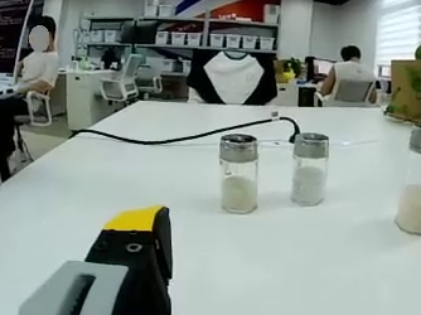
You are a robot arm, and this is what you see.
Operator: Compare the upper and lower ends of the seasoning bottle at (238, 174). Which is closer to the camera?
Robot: Upper
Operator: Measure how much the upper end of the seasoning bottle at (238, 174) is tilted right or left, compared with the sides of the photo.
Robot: 2° left
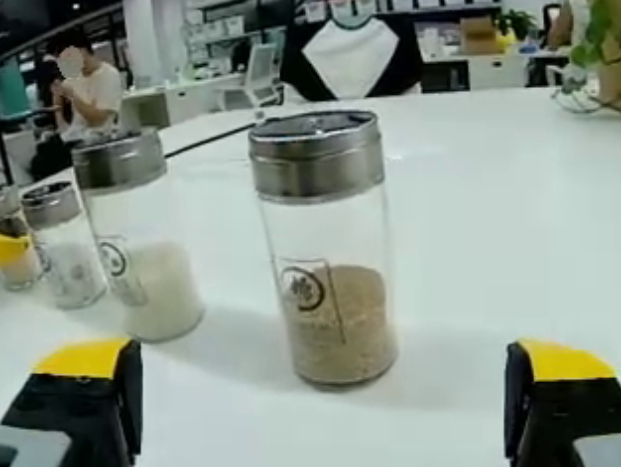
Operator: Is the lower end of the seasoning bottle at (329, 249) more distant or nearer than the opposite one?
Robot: More distant
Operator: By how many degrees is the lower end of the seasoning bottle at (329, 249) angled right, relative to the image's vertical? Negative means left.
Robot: 7
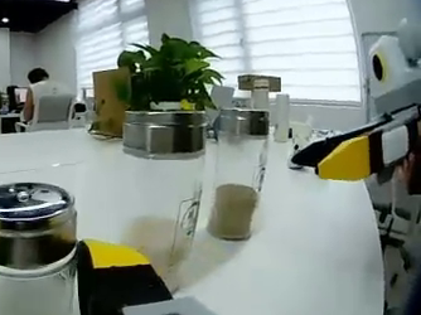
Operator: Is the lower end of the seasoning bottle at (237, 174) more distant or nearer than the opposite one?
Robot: More distant
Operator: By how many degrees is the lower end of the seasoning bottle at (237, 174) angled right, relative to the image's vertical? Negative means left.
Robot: -5
